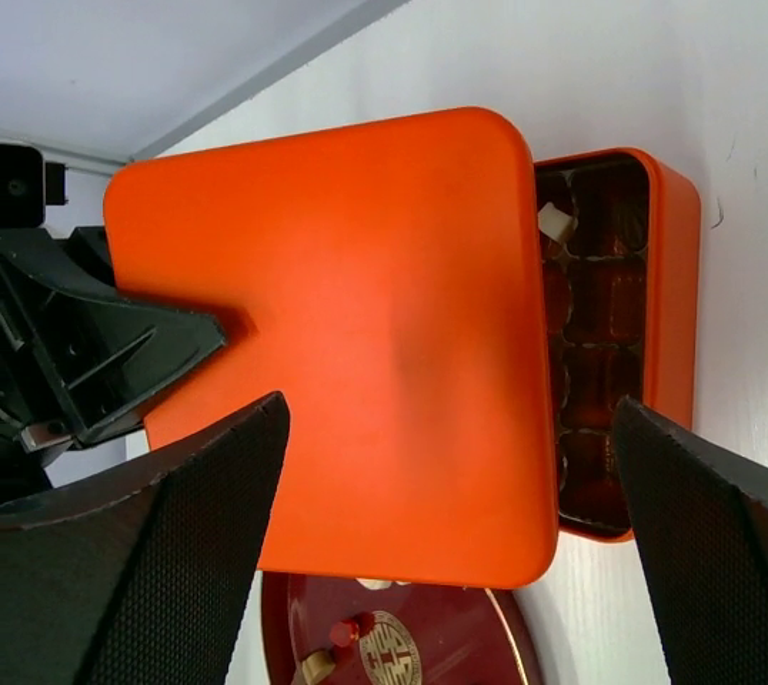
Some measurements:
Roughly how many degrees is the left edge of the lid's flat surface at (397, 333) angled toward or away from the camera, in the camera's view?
away from the camera by 23°
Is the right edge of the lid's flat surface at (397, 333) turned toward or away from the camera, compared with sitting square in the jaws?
toward the camera
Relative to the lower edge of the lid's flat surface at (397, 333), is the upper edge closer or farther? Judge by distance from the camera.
closer
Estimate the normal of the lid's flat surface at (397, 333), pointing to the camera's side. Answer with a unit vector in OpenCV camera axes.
[-0.40, 0.18, -0.90]
